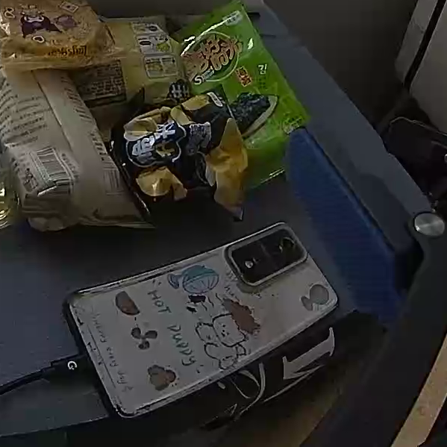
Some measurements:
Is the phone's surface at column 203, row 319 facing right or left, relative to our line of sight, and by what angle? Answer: Right by 27°.
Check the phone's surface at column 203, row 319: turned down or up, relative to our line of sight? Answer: Up.
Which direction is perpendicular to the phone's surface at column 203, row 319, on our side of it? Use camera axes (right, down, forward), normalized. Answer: [0.44, -0.51, -0.74]
